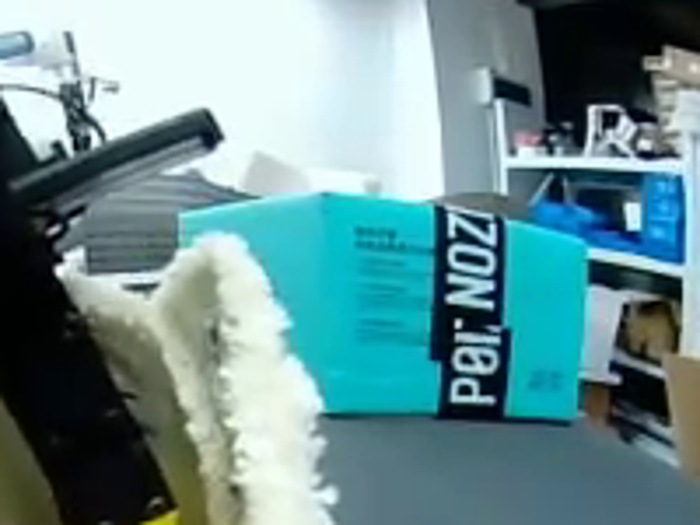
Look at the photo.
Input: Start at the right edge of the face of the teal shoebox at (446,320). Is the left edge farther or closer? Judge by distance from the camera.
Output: Closer.
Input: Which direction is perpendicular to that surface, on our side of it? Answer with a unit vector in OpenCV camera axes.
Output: x=0.45, y=0.03, z=-0.89
